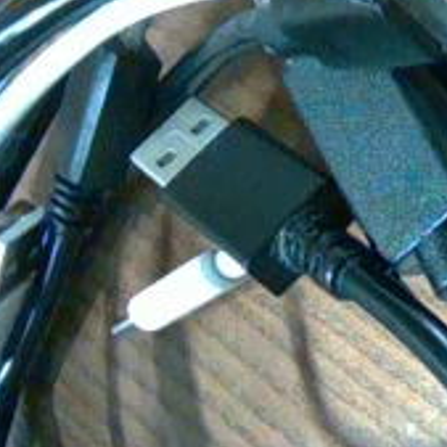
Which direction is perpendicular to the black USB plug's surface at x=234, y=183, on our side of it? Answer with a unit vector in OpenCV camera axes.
x=-0.54, y=-0.49, z=-0.68
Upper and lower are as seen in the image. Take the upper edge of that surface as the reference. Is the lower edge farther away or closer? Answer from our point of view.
Closer.
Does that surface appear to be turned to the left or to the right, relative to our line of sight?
To the left.
